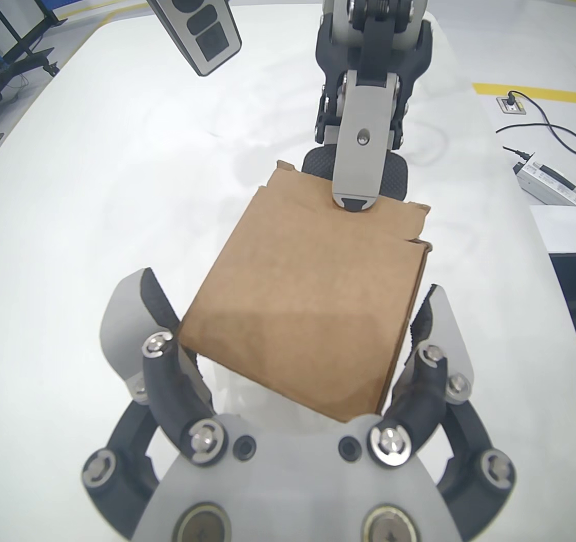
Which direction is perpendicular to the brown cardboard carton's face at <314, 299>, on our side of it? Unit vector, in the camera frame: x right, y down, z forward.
x=-0.07, y=-0.38, z=-0.92
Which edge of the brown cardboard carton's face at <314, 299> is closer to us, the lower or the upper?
The lower edge
